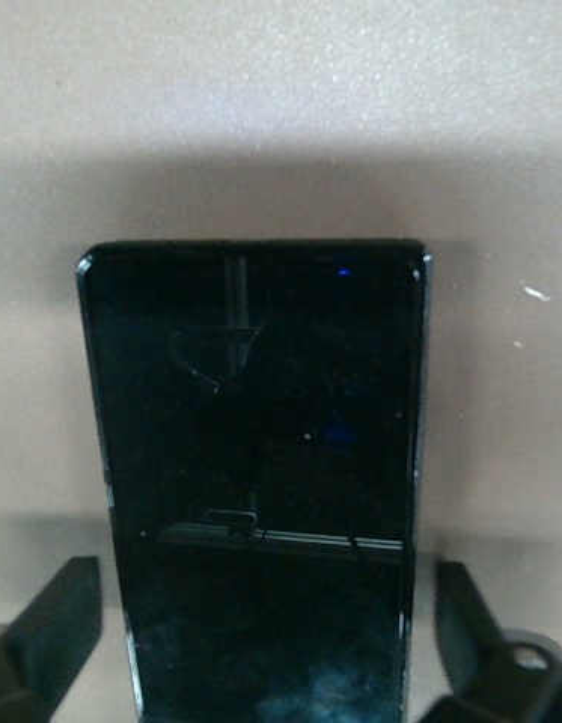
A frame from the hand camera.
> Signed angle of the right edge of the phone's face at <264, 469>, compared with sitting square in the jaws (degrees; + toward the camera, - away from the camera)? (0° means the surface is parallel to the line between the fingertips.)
6
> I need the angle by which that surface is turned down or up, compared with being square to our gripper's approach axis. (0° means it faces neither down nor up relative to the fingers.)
12 deg down.
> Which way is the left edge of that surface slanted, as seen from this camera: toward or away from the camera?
Away from the camera.
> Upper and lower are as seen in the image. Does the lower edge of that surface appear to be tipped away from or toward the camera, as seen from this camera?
Away from the camera.
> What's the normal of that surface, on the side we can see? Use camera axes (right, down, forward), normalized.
x=-0.14, y=0.31, z=-0.94
